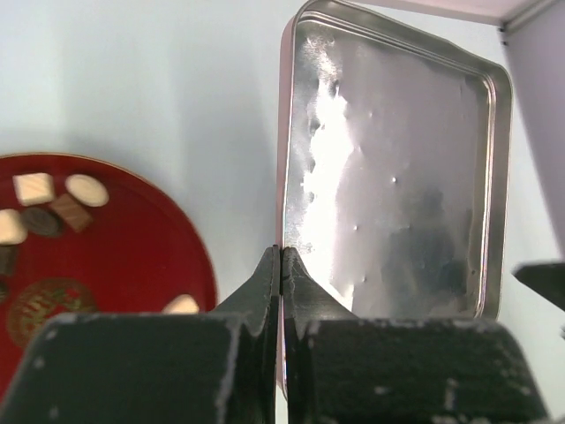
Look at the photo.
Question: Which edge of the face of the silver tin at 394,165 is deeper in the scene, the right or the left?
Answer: Right.

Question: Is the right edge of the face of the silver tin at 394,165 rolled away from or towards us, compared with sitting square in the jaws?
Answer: Away.

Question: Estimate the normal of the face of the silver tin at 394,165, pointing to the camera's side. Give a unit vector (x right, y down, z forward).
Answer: x=0.38, y=-0.03, z=-0.92

